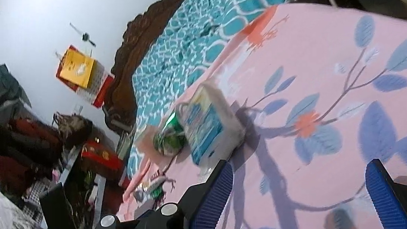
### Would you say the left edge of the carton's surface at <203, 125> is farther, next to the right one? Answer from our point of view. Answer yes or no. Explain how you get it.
Normal (right, down, forward): (-0.80, -0.34, -0.49)
Result: yes

